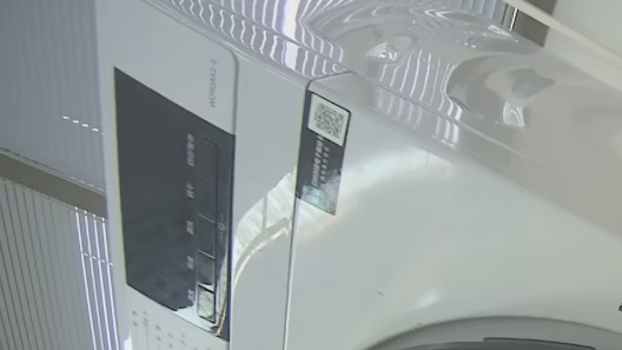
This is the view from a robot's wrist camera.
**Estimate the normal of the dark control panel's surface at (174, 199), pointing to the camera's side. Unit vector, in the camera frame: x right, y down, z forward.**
[-0.59, 0.23, -0.77]

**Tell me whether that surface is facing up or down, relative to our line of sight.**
Down

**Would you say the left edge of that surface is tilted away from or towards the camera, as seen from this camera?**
Away

